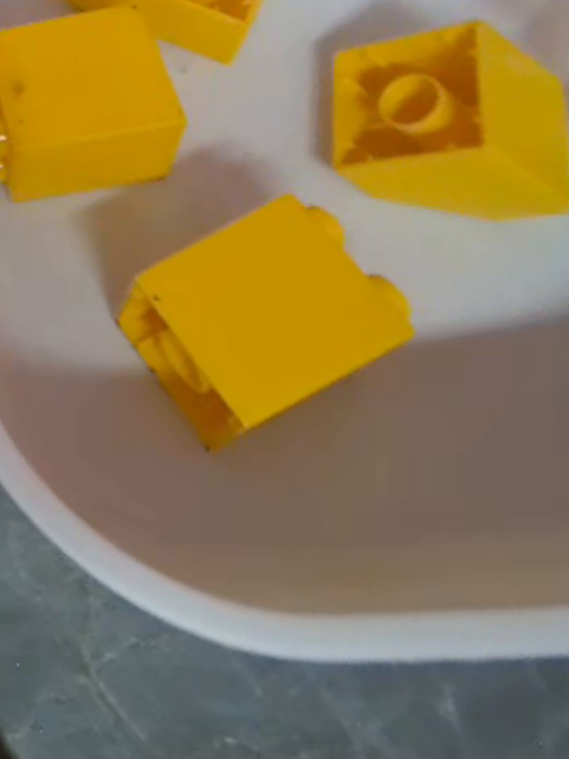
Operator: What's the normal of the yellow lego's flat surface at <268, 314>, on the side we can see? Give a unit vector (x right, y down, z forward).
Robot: x=0.27, y=-0.22, z=-0.94
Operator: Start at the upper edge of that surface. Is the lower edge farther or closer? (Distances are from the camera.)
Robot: Closer.
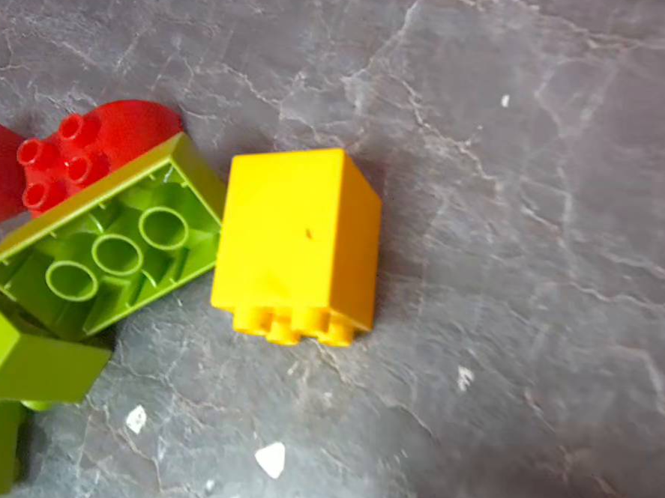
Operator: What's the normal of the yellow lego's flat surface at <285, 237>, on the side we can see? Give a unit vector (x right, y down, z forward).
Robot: x=-0.38, y=-0.32, z=-0.87
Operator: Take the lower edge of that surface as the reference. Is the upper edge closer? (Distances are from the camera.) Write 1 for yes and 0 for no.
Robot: 0
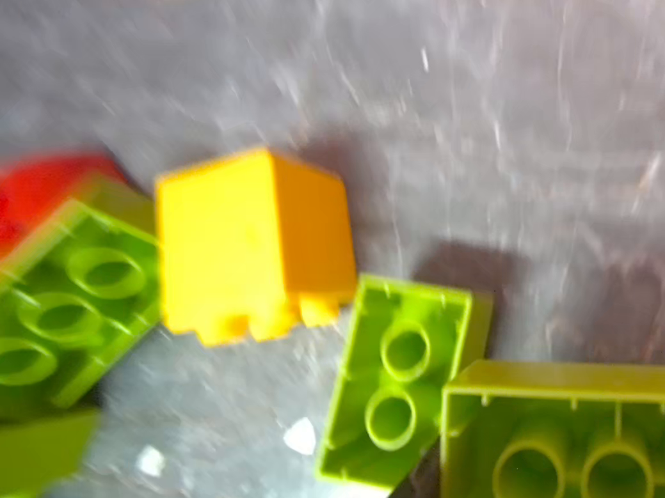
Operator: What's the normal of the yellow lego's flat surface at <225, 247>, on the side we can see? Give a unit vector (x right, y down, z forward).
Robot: x=-0.57, y=-0.12, z=-0.81
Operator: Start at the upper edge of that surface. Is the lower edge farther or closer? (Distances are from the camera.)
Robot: Closer.
